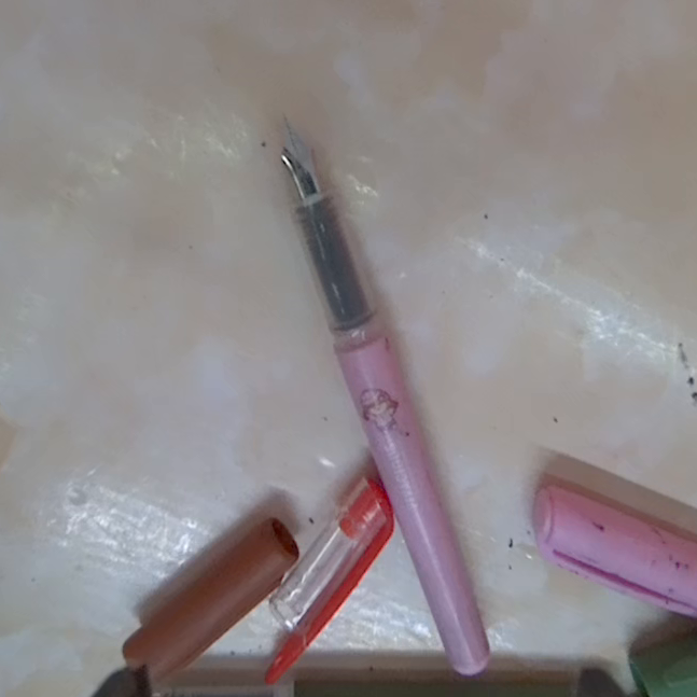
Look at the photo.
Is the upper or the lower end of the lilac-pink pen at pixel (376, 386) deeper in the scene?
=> Lower.
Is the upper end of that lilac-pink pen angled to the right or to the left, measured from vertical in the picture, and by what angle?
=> 19 degrees left.
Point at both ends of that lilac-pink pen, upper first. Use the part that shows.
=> (284, 124) and (476, 673)
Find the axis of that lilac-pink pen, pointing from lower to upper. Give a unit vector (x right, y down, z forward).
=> [-0.34, -0.91, -0.24]
